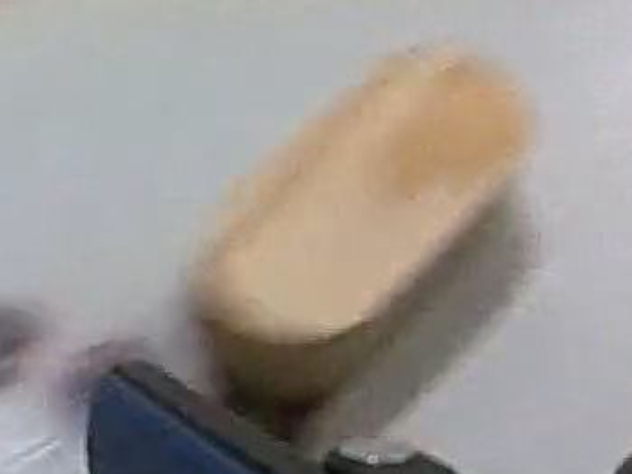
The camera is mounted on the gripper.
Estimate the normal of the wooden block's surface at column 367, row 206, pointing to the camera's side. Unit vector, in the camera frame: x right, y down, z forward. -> [0.19, -0.56, -0.80]
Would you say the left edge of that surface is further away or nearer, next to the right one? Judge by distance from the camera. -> nearer
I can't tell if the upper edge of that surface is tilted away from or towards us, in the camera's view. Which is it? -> away from us
